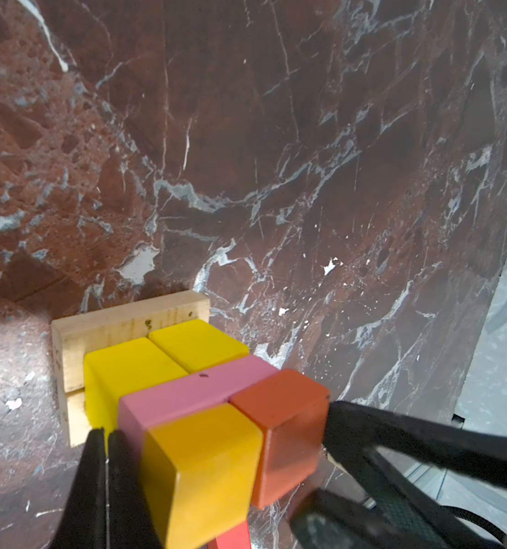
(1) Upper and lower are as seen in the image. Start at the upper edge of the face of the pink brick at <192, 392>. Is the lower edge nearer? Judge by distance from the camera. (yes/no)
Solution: yes
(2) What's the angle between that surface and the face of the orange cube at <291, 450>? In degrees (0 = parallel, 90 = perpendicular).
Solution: 90 deg
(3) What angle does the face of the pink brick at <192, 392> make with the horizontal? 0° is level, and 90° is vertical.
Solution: 89 deg
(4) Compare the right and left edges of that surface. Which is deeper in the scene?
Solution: right
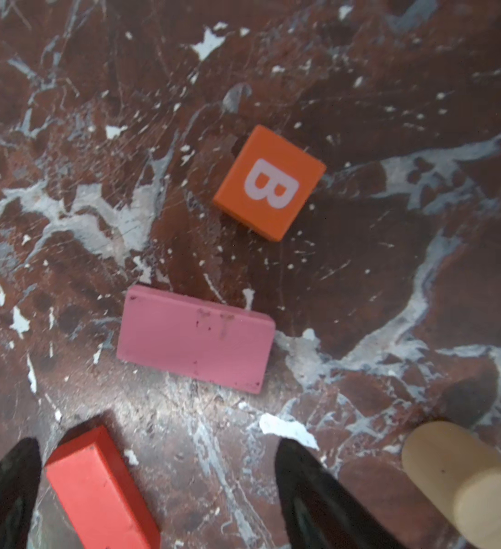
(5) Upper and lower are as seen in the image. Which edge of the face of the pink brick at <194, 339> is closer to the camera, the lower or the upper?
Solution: upper
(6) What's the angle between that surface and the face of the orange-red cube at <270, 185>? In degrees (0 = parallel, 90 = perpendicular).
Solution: 1 deg
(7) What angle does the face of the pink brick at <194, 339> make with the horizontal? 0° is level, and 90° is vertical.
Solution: 0 deg
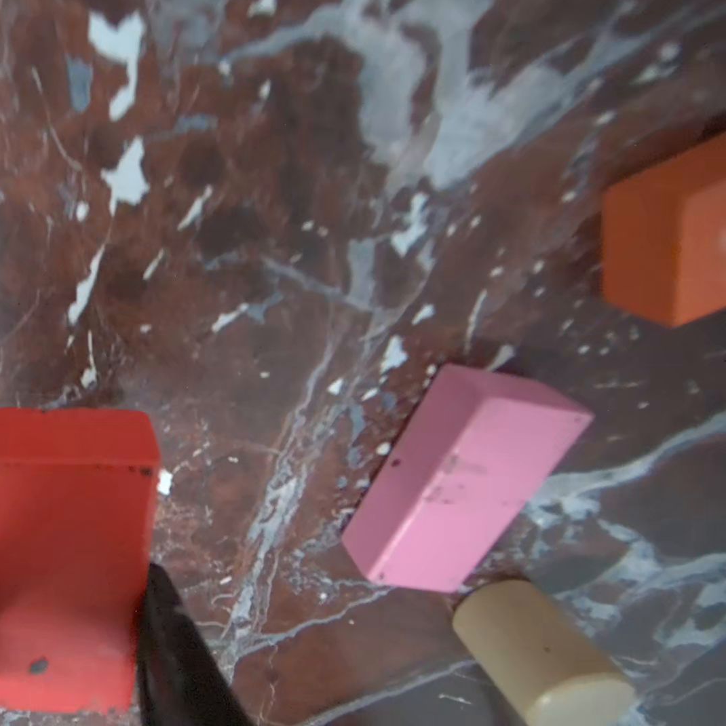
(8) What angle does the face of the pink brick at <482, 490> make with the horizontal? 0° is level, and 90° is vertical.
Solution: 1 deg
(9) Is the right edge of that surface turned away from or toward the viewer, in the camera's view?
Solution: away
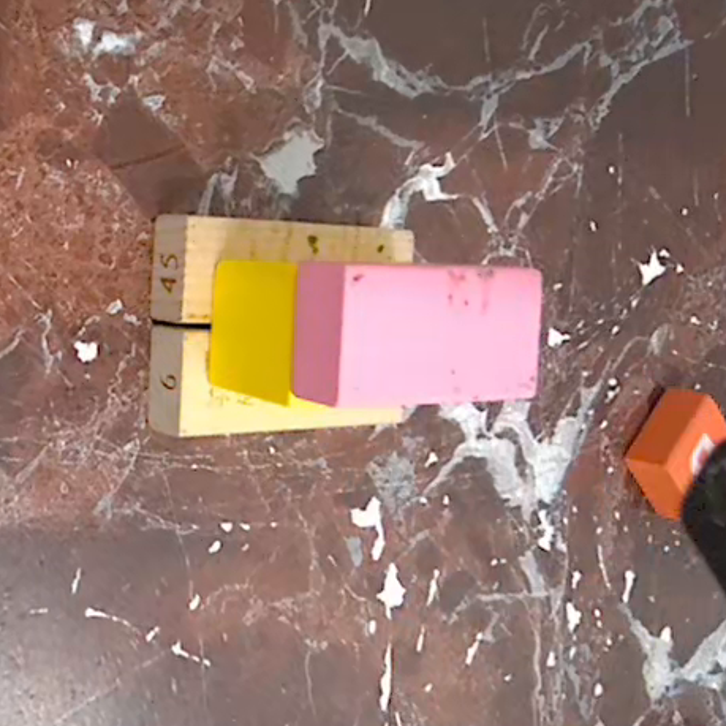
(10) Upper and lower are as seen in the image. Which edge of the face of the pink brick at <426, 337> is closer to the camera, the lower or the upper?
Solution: upper
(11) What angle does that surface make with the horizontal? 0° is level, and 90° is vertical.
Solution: 1 deg
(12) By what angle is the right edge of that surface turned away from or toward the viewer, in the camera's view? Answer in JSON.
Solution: {"direction": "away", "degrees": 47}
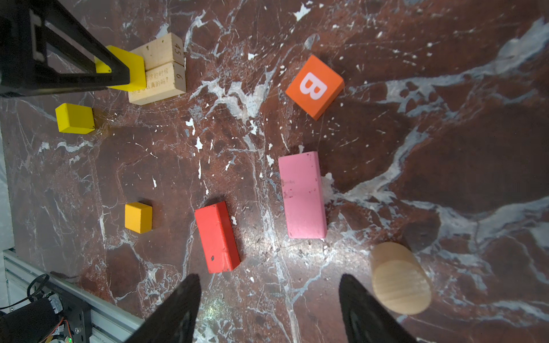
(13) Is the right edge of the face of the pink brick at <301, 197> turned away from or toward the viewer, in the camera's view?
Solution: toward
